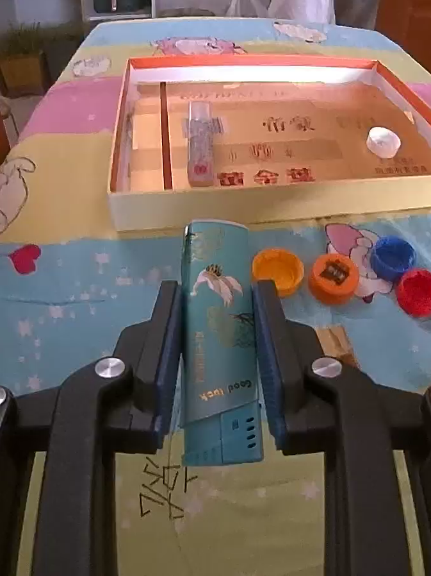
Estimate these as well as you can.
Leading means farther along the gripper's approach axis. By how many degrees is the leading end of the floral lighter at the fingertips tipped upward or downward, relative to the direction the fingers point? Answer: 42° up
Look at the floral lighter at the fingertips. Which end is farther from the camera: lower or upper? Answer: Upper
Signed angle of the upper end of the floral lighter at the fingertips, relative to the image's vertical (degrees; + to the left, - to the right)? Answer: 2
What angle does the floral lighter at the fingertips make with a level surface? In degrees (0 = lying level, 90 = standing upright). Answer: 16°
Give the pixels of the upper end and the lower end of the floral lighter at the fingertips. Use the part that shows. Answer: (215, 220) and (223, 464)
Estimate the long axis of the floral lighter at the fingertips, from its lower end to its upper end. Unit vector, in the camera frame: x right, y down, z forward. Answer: (-0.03, -0.95, 0.31)
